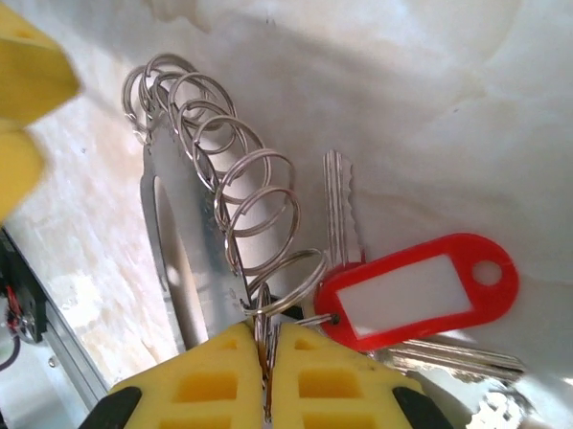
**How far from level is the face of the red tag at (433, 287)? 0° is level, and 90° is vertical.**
6°

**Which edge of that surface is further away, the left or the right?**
left

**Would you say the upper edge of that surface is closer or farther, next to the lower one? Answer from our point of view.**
closer

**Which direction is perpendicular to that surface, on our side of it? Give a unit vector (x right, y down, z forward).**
x=-0.56, y=0.18, z=-0.81

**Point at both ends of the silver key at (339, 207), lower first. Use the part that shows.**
(344, 266) and (334, 150)

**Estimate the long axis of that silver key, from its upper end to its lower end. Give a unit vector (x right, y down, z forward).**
x=0.11, y=0.98, z=0.18

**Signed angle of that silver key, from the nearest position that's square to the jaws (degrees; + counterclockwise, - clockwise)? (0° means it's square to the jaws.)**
7

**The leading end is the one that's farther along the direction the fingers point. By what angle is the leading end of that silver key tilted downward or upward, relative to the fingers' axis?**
up by 72°

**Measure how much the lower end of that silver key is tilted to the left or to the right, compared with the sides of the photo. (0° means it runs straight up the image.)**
right by 5°

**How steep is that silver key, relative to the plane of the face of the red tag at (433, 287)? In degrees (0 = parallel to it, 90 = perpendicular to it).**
2°

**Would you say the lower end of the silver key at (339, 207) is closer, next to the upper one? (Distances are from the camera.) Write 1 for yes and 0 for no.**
0

